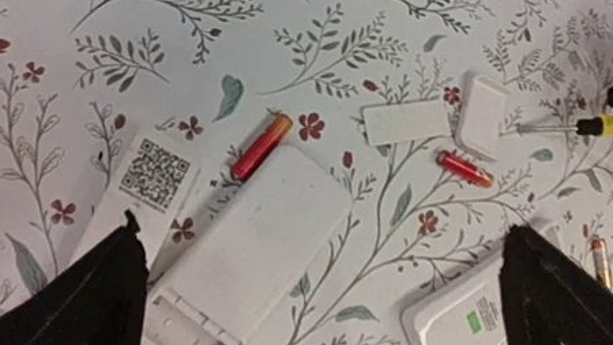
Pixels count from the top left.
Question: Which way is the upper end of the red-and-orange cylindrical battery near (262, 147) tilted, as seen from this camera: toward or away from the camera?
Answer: Away.

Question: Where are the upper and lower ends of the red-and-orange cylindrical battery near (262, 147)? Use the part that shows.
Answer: (288, 117) and (235, 177)

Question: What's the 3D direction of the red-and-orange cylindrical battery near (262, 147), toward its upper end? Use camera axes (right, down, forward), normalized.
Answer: (0.61, -0.75, 0.25)

